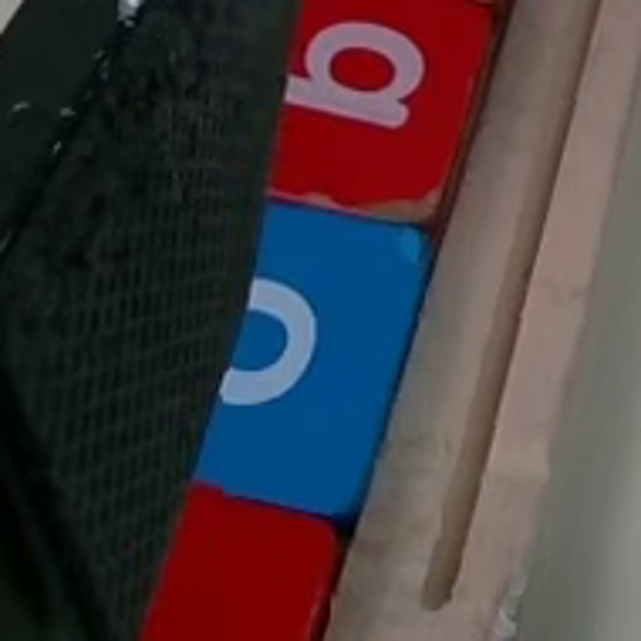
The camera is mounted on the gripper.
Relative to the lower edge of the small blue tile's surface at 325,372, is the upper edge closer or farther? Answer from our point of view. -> farther
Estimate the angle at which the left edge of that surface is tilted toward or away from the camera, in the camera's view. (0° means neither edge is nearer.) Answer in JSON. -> {"direction": "away", "degrees": 2}
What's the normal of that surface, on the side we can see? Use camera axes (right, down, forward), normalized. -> x=-0.03, y=-0.33, z=-0.95
